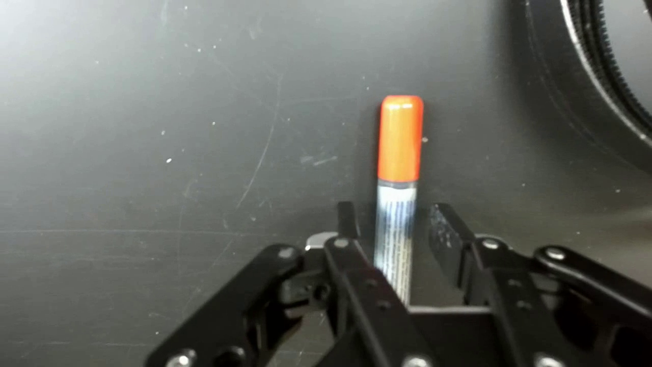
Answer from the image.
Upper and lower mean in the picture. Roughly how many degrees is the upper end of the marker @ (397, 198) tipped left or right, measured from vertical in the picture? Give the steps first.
Ends: upper (402, 95); lower (393, 302)
Result: right by 2 degrees
